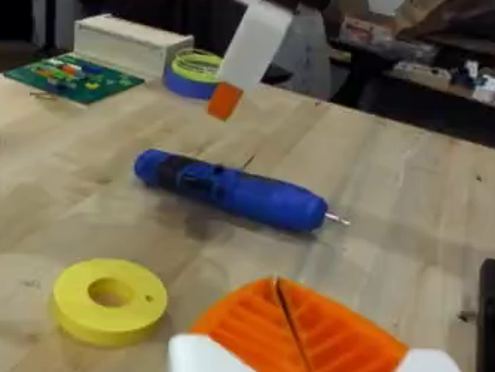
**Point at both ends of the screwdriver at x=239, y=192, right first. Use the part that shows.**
x=347, y=225 and x=136, y=161

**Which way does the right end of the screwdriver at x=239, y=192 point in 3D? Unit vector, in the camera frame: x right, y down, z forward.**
(0.94, 0.29, -0.17)

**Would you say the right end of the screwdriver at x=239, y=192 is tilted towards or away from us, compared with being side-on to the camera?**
towards

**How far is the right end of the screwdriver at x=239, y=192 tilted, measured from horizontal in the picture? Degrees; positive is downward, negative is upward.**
17

